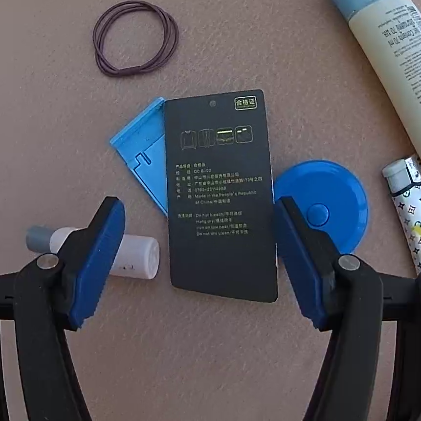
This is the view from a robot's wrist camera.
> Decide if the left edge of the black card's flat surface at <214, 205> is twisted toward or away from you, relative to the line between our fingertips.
Away from me.
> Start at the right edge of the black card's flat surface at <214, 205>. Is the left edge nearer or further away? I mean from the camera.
Further away.
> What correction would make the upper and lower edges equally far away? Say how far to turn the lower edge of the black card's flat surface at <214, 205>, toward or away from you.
Turn it toward me by 4 degrees.
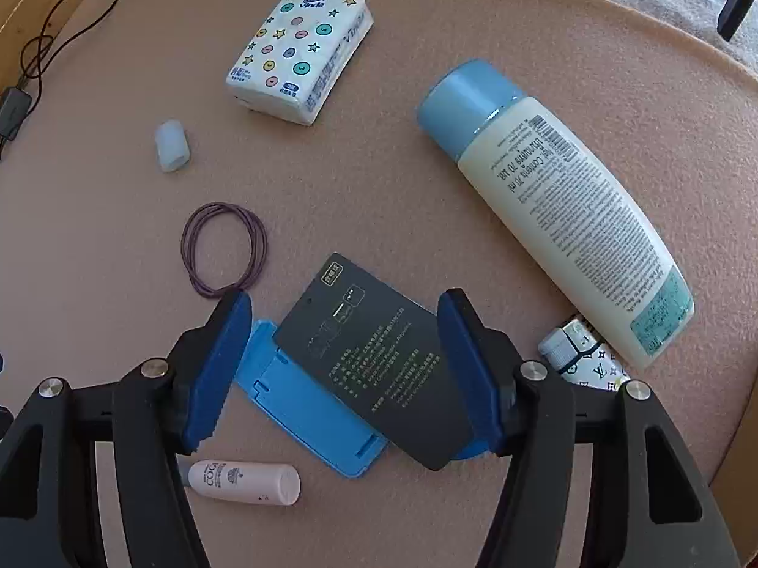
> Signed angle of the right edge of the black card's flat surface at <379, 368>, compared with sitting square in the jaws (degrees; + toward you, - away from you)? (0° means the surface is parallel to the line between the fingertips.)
26
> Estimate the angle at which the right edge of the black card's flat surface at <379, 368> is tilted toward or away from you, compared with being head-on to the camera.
Toward me by 21 degrees.
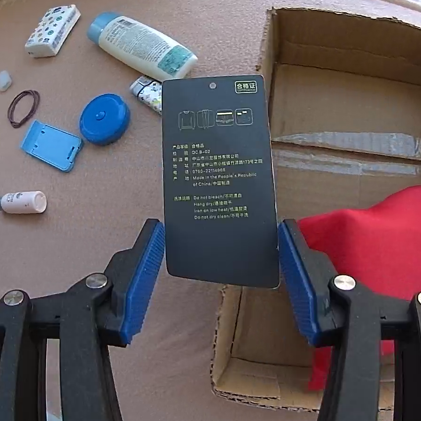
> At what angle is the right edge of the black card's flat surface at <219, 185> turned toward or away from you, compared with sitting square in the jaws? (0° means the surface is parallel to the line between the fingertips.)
Toward me by 6 degrees.
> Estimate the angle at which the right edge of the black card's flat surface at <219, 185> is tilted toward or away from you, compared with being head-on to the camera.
Toward me by 5 degrees.
